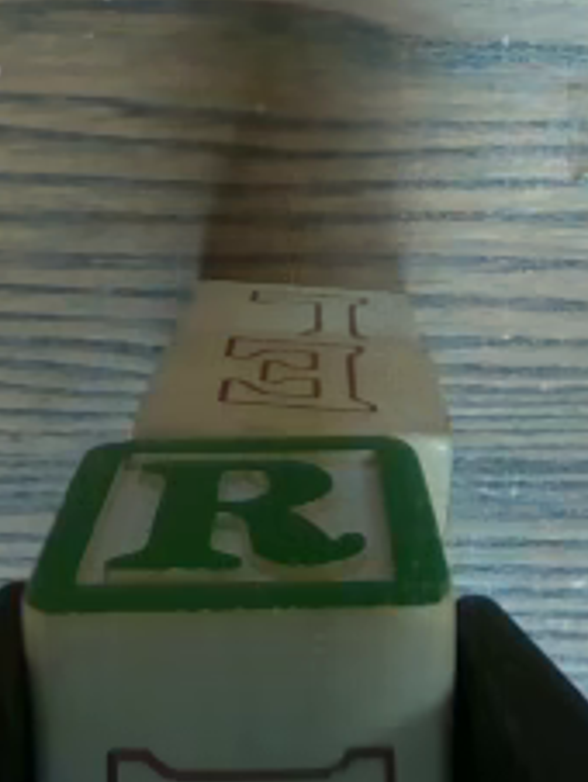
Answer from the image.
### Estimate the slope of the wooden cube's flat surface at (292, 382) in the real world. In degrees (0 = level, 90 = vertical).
88°

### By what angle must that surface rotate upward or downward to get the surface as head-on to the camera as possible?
turn it down by 73°

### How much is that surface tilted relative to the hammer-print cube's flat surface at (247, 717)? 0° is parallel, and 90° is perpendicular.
89°

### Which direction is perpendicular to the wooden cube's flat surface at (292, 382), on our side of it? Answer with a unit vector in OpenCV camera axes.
(0.05, -0.95, -0.30)

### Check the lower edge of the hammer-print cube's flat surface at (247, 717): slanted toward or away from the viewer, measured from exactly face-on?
away

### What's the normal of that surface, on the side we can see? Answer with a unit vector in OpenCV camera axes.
(0.01, 0.28, -0.96)

